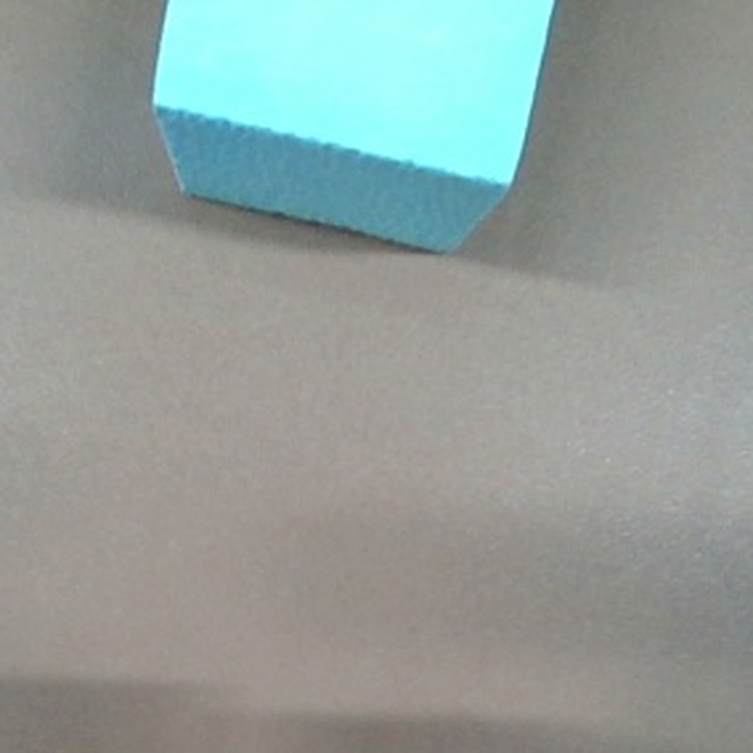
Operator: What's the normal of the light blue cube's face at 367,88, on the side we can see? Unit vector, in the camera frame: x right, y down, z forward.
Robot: x=0.09, y=-0.02, z=-1.00
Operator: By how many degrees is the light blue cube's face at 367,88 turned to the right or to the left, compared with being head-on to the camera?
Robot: 5 degrees right
